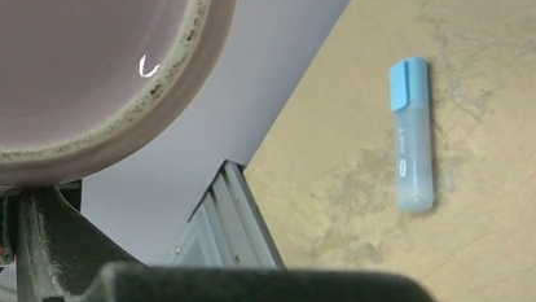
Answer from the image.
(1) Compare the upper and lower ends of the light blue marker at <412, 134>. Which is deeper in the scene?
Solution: Upper
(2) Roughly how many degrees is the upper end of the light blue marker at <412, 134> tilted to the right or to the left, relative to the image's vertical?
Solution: 4 deg left
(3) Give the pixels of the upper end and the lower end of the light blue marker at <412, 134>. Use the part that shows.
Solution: <406, 58> and <417, 212>
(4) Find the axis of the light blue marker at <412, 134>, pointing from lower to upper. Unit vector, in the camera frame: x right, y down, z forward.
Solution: [0.06, -0.89, 0.45]
